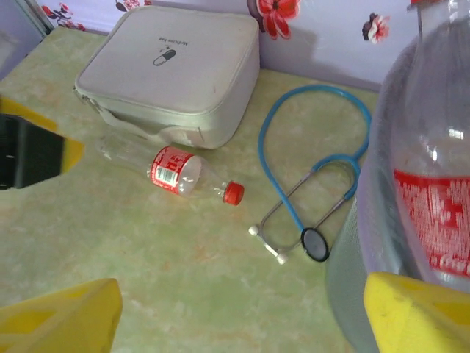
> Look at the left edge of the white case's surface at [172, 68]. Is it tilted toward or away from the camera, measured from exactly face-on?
Away from the camera
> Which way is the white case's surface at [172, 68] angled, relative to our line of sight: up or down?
Up
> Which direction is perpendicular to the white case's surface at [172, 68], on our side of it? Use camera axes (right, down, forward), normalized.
[-0.13, -0.46, -0.88]
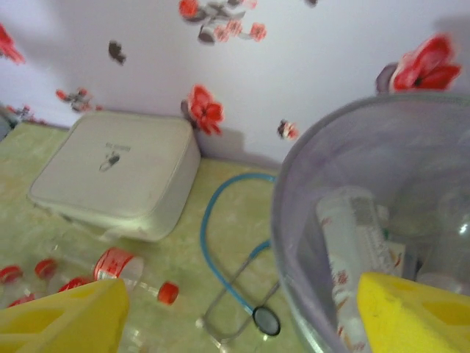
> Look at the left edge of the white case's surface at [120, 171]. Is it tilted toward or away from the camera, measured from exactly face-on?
Away from the camera
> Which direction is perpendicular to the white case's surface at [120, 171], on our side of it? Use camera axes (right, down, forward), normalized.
[-0.12, -0.57, -0.81]
